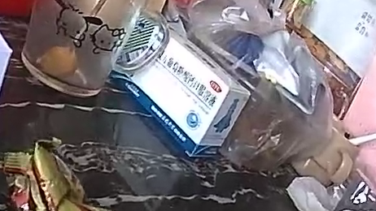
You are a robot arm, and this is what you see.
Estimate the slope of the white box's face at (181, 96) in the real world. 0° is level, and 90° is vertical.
89°
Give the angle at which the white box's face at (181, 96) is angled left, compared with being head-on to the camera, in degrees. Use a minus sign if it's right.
35
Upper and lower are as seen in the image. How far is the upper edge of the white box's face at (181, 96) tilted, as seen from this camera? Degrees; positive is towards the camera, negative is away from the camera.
-4
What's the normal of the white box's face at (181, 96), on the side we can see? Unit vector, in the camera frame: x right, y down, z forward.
(-0.56, -0.05, -0.83)
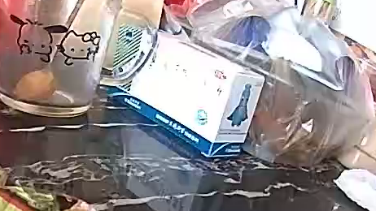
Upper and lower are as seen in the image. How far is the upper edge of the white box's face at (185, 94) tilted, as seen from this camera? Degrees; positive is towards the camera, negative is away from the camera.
-1
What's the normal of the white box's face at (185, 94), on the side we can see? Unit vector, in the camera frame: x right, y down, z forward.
(-0.64, 0.00, -0.77)
